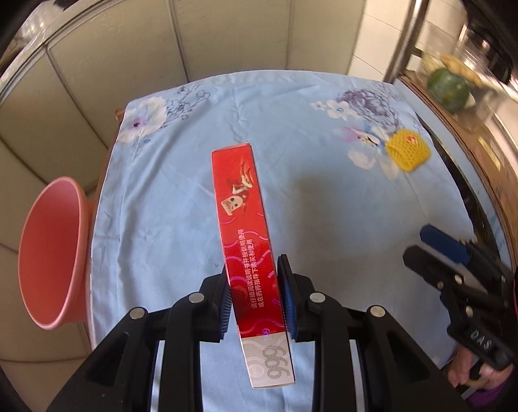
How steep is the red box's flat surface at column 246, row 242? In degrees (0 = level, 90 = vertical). 8°.
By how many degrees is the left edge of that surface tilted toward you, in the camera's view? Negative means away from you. -5
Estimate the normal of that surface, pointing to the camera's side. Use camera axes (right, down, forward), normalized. x=-0.02, y=-0.30, z=-0.95
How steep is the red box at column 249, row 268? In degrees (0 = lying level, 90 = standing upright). 8°.
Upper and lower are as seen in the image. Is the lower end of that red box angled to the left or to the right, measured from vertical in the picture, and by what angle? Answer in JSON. {"direction": "right", "degrees": 11}
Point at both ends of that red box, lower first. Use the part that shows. column 276, row 387 and column 228, row 146
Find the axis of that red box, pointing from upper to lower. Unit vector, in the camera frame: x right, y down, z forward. x=0.20, y=0.94, z=-0.28
